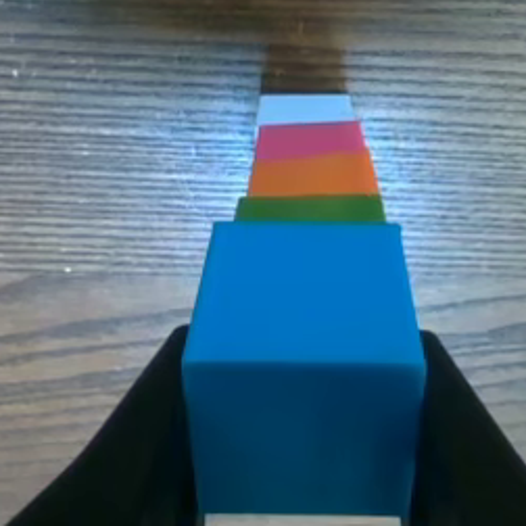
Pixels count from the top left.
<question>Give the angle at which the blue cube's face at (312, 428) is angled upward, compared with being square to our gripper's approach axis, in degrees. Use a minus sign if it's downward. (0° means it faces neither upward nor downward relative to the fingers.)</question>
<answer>9</answer>
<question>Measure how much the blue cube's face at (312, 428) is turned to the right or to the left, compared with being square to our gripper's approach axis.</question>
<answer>0°.</answer>
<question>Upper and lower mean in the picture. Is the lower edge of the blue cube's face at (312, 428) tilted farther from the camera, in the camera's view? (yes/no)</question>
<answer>Yes.</answer>
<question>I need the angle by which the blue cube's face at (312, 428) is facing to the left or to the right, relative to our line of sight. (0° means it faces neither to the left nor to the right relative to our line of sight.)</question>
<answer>0°.</answer>
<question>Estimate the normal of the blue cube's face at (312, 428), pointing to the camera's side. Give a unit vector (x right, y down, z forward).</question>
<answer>x=-0.06, y=0.47, z=-0.88</answer>
